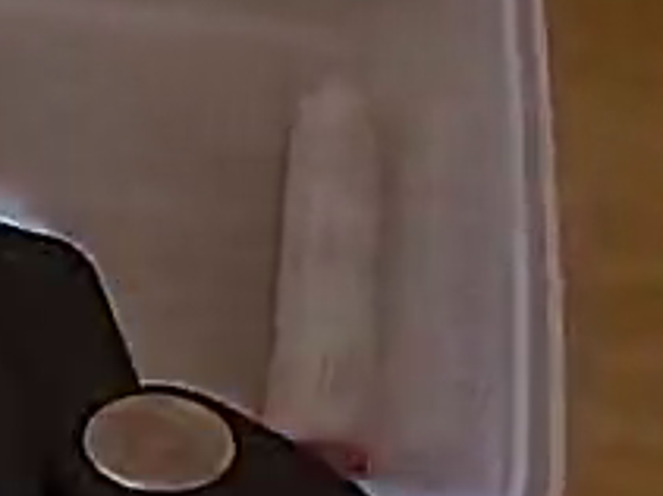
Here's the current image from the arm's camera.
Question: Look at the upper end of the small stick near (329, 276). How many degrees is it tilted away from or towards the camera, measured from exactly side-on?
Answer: 40° away from the camera

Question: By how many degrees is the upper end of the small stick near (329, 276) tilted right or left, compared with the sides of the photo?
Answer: 3° right

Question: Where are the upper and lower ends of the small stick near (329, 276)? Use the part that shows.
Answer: (335, 73) and (317, 479)

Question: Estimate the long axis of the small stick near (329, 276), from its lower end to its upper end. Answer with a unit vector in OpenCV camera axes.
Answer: (0.01, -0.76, 0.65)

